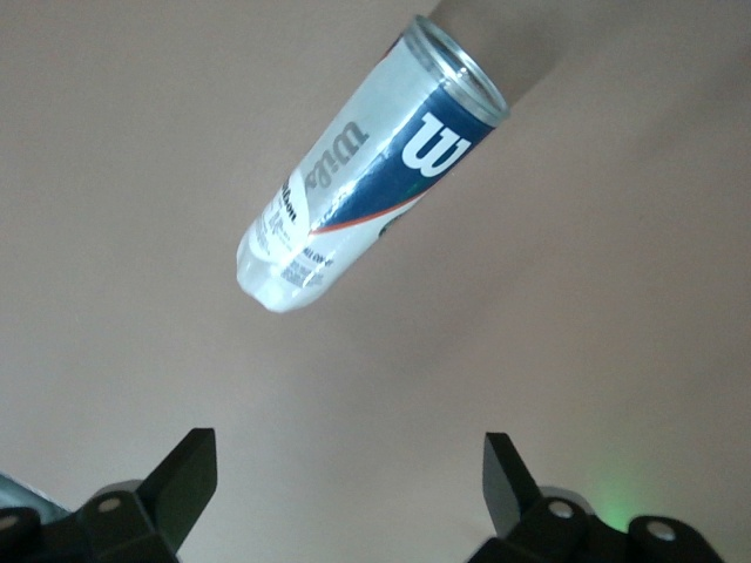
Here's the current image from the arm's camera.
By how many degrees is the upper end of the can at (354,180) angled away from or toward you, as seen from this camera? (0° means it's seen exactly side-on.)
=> 29° toward me.
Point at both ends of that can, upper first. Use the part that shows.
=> (465,52) and (253,298)
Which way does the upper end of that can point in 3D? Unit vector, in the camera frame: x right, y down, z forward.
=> (0.62, -0.57, -0.54)
